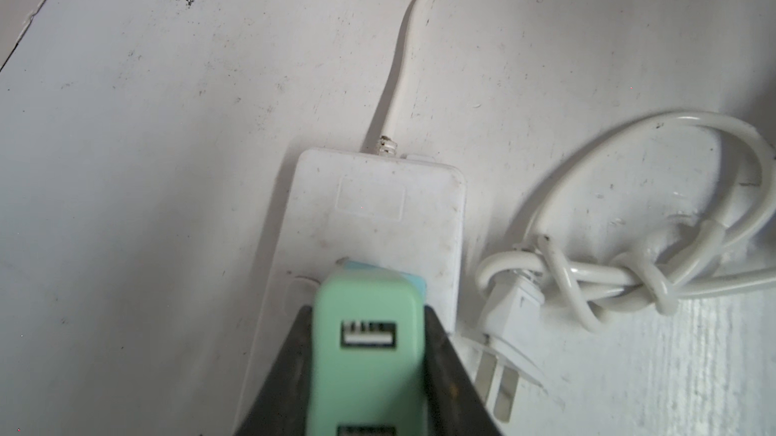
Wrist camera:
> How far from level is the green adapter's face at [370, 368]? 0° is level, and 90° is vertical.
13°
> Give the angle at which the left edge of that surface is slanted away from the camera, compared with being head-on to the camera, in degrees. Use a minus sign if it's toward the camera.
-1
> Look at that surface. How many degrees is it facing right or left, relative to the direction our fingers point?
0°
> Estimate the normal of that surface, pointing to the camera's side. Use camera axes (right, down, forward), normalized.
[0.08, -0.06, -1.00]
